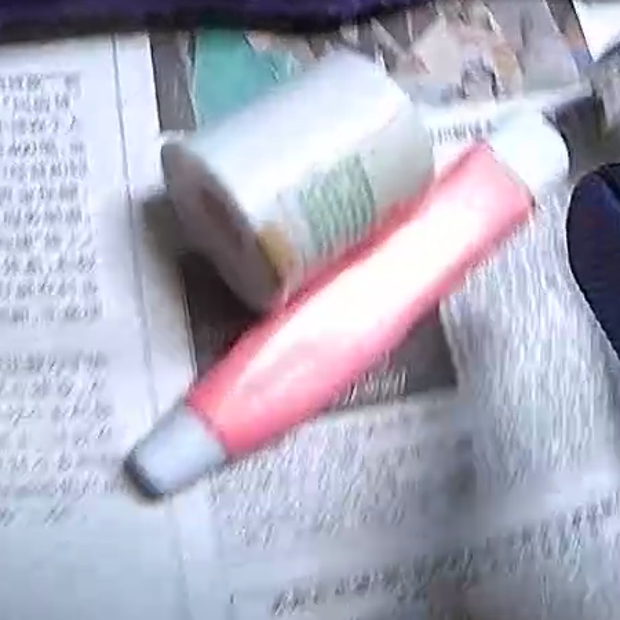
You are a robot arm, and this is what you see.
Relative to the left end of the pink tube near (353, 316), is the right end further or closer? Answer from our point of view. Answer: Further.
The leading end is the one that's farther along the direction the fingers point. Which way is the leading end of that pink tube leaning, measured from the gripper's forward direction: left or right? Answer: Right.
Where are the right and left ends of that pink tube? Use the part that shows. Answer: (555, 127) and (133, 484)
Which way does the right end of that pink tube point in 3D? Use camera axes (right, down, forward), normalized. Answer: [0.74, -0.62, 0.27]
